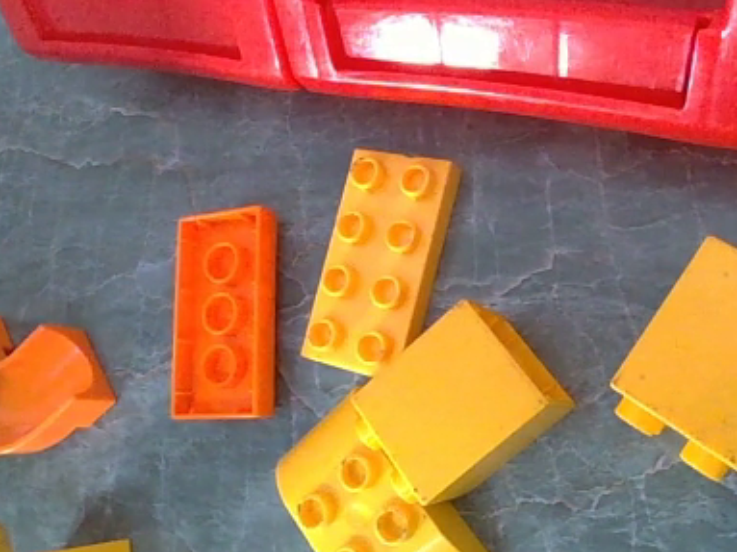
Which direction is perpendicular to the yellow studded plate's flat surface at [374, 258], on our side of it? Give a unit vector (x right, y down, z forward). [-0.41, -0.17, -0.89]
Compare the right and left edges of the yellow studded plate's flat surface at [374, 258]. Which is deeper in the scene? left
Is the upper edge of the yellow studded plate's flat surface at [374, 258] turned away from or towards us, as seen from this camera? away
